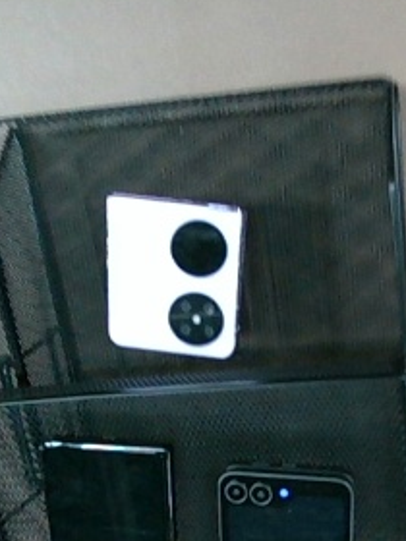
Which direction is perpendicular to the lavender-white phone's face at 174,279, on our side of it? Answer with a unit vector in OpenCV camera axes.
x=-0.25, y=0.19, z=-0.95
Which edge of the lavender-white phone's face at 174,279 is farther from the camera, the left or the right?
The left edge.
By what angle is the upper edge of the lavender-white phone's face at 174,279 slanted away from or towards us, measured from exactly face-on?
Towards us by 12 degrees.
